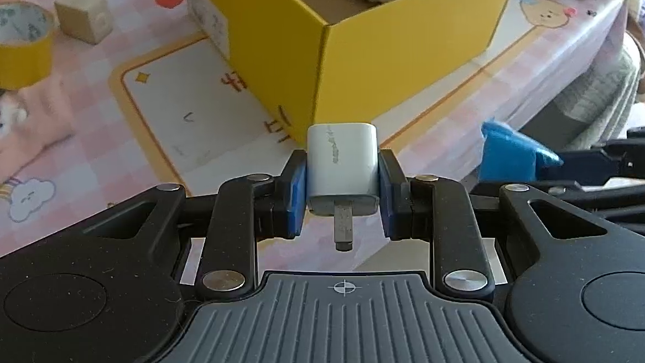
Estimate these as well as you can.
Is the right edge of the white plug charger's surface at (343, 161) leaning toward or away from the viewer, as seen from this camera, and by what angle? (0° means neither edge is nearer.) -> 2 degrees toward the viewer
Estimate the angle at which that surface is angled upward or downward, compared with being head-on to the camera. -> 30 degrees upward
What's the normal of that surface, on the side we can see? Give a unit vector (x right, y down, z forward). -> (-0.08, -0.46, -0.88)
